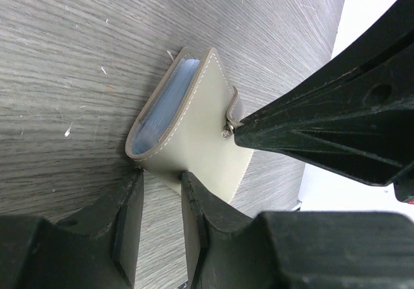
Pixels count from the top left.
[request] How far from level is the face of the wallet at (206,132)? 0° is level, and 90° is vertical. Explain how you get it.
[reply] Normal (right, down, forward): (0.81, 0.24, -0.53)
Up: (0.84, 0.21, -0.50)
Result: 3°.
